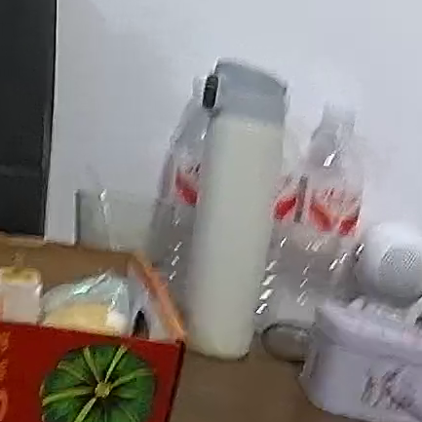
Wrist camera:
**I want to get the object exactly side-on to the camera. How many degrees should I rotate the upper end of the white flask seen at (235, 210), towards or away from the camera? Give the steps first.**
Ends: upper (251, 64); lower (209, 355)
Axis, lower to upper (right, down, forward): [0.17, -0.98, -0.10]
Result: turn it 6 deg away from the camera

